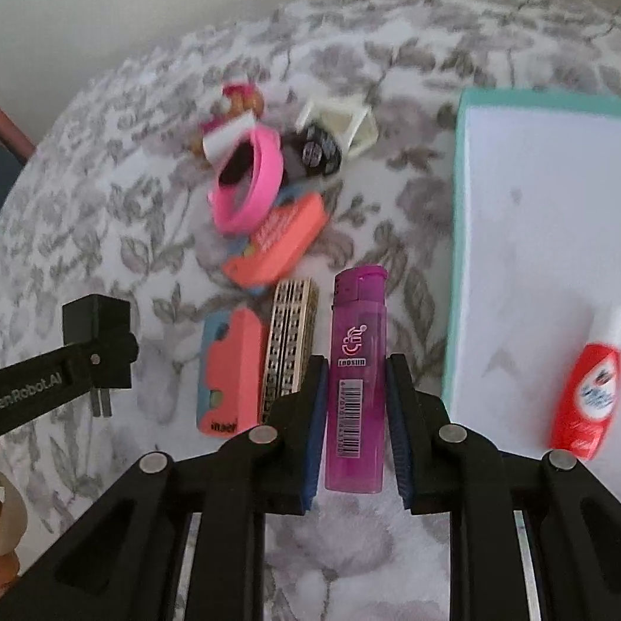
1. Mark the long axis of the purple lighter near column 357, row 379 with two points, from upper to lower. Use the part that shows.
column 361, row 264 and column 352, row 493
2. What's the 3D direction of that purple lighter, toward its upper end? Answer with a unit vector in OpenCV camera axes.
x=0.08, y=-0.96, z=0.26
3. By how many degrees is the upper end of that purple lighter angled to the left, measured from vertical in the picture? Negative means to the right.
-2
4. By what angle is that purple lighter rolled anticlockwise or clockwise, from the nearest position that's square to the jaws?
3° clockwise
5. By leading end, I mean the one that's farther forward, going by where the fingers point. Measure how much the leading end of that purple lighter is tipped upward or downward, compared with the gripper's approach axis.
54° up
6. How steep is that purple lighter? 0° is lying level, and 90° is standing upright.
3°
